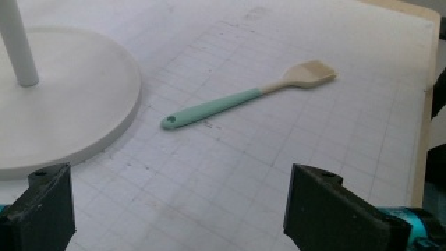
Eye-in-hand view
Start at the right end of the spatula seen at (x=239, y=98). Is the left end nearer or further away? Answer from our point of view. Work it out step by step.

Ends: left (x=161, y=126); right (x=333, y=64)
Axis, right to left (right, down, forward): [-0.77, 0.29, -0.57]
Result: Nearer

